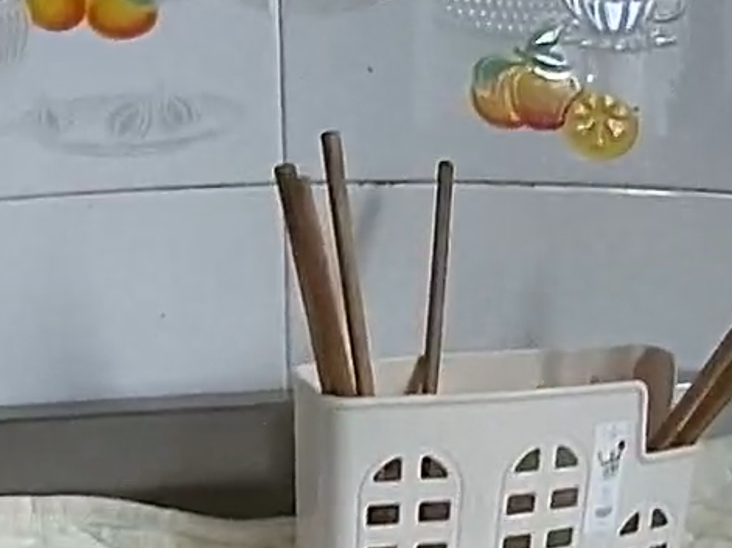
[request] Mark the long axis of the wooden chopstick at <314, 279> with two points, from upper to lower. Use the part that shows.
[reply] <289, 162> and <339, 396>
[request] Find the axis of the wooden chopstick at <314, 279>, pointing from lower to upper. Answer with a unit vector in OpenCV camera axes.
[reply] (-0.15, -0.86, -0.49)
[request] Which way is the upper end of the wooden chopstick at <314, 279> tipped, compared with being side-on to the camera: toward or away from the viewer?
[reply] Toward
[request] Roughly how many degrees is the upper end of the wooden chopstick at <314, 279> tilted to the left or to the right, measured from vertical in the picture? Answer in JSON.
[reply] {"direction": "left", "degrees": 12}
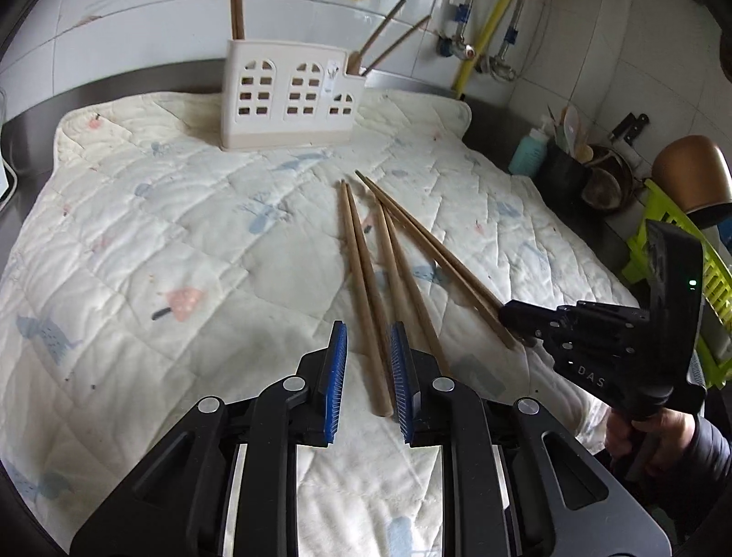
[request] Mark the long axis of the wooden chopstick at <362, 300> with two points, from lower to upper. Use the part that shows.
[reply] <385, 417> and <340, 181>
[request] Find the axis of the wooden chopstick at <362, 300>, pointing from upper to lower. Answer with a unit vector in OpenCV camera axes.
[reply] (0.16, 0.75, -0.64)
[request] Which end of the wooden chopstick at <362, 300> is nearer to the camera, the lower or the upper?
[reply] The lower end
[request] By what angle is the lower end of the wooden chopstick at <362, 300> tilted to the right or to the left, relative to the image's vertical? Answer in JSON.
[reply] {"direction": "right", "degrees": 11}
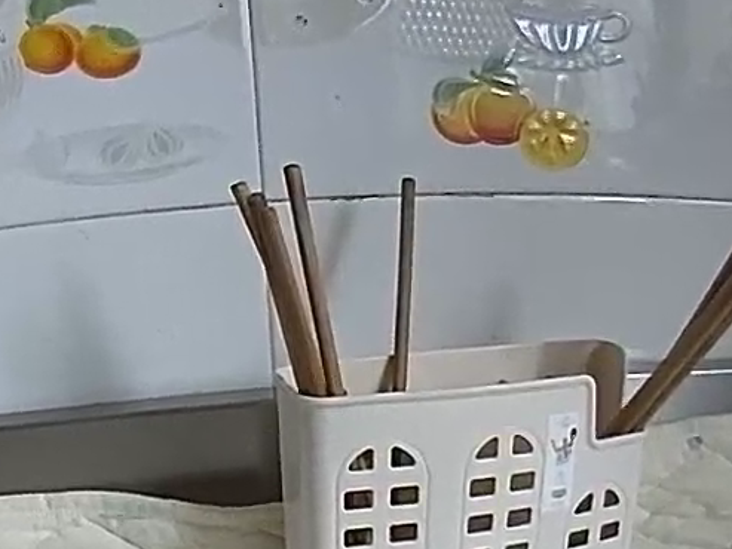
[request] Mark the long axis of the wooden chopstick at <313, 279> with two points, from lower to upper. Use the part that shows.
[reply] <335, 396> and <290, 163>
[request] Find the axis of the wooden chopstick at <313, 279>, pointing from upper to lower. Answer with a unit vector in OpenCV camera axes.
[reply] (0.16, 0.96, 0.24)
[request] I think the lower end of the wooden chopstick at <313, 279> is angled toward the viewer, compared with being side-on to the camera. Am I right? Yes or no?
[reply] No
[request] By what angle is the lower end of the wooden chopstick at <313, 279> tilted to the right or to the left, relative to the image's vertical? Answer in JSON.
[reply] {"direction": "right", "degrees": 11}
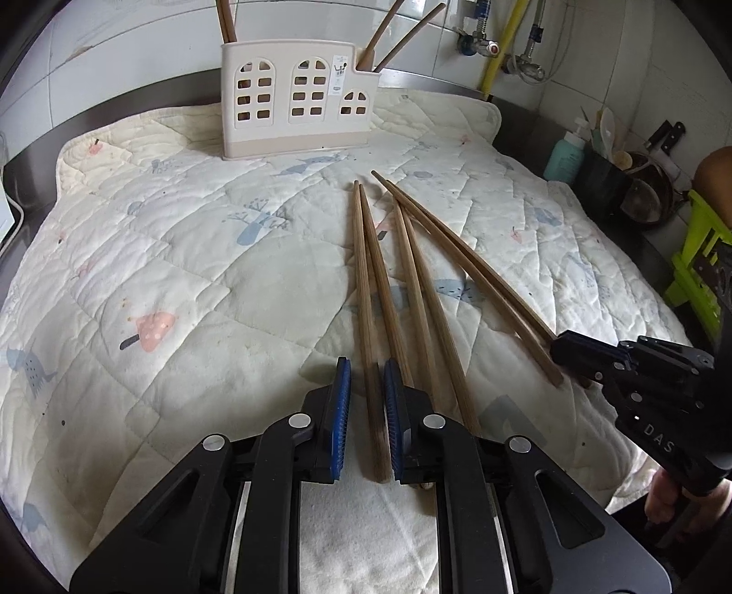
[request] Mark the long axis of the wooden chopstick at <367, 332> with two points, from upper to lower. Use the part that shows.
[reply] <354, 181> and <381, 482>
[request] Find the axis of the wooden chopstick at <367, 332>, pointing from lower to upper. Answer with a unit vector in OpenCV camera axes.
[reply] (-0.07, -0.77, 0.64)
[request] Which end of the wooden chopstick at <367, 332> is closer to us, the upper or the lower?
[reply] The lower end
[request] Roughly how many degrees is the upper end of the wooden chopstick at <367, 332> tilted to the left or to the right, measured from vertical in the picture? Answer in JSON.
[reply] {"direction": "left", "degrees": 5}
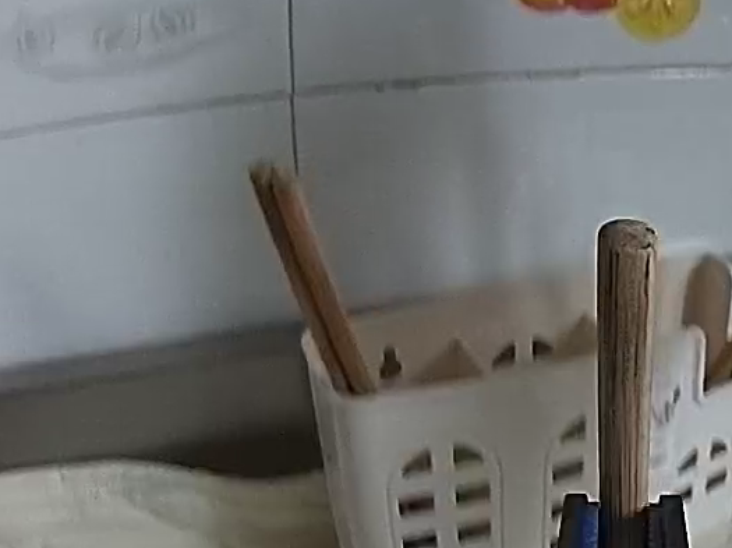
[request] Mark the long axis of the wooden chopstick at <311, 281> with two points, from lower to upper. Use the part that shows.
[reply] <361, 399> and <265, 161>
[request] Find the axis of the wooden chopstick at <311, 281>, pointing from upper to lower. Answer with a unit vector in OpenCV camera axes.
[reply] (0.23, 0.68, 0.70)
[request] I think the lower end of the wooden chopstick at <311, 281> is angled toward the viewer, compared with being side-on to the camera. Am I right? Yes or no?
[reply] No
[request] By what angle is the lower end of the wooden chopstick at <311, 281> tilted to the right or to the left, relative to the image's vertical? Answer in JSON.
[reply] {"direction": "right", "degrees": 22}
